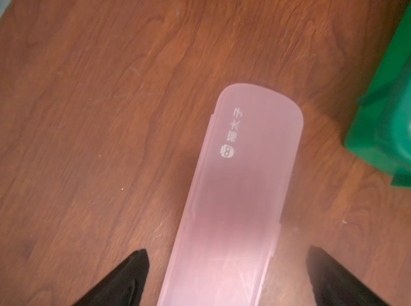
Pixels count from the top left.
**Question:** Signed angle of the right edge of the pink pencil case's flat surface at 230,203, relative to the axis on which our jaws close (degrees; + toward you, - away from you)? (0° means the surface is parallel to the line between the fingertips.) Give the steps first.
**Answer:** Normal (right, down, forward): (-0.04, -0.04, -1.00)
Line between the fingertips: (0.99, -0.01, -0.14)
Result: -6

